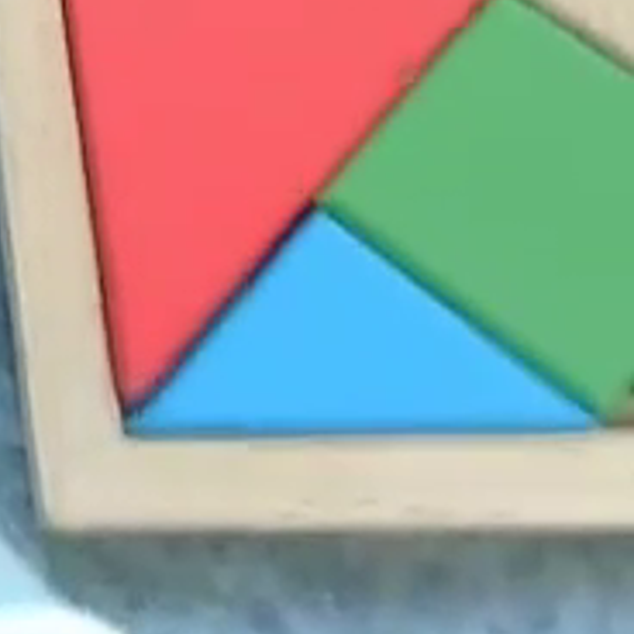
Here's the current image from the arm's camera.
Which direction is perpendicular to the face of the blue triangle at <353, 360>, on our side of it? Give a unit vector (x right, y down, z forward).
[0.26, -0.19, -0.95]
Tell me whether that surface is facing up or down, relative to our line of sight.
Up.
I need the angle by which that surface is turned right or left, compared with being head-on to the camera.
16° right.
